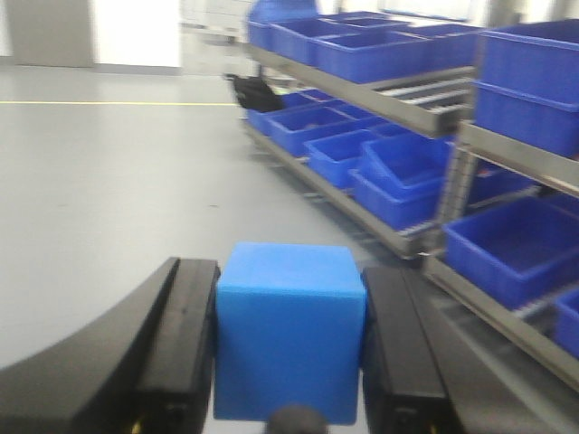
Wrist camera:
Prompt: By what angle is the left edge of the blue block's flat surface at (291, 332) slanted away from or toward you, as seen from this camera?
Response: 1 degree away from me

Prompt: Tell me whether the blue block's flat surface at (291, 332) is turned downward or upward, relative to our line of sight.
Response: Downward

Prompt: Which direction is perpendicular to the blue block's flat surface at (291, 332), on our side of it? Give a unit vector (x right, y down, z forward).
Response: (-0.02, 0.37, -0.93)

